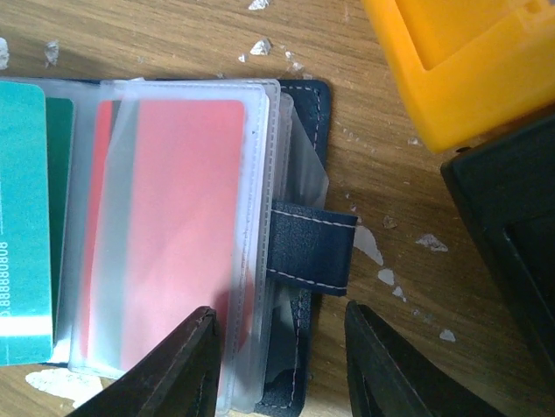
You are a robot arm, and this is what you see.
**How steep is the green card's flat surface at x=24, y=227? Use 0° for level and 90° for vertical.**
29°

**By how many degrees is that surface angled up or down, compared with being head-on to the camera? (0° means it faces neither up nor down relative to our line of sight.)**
down by 8°

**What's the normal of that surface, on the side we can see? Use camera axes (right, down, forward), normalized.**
x=0.26, y=0.08, z=-0.96

